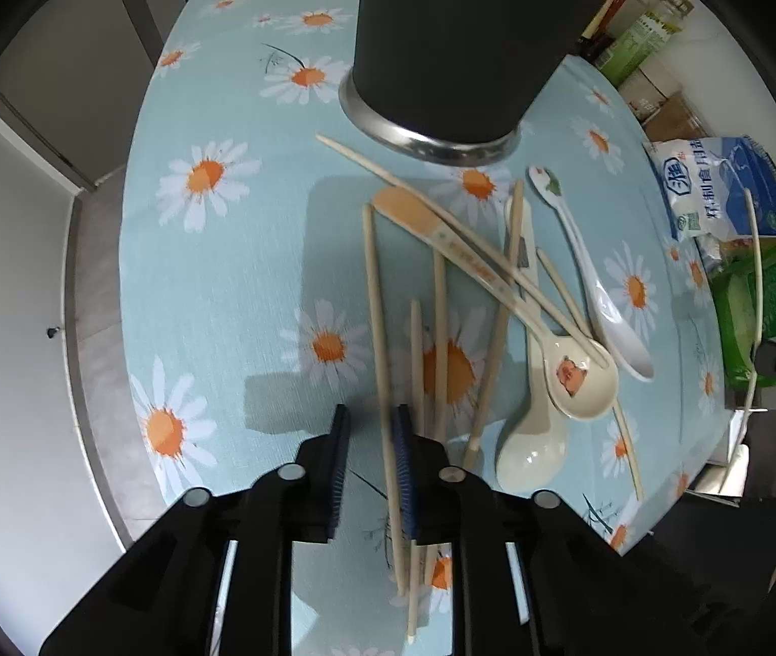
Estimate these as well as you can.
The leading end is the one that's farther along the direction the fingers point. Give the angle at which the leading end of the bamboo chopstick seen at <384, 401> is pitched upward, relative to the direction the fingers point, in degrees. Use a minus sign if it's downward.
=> 69
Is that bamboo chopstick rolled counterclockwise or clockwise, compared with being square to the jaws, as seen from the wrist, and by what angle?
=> 6 degrees CCW
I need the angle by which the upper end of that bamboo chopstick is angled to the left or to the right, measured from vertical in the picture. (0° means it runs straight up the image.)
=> 5 degrees left
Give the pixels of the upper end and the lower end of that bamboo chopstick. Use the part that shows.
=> <366, 204> and <401, 595>
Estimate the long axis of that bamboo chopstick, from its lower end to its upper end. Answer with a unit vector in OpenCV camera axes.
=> x=-0.10, y=-0.99, z=0.13
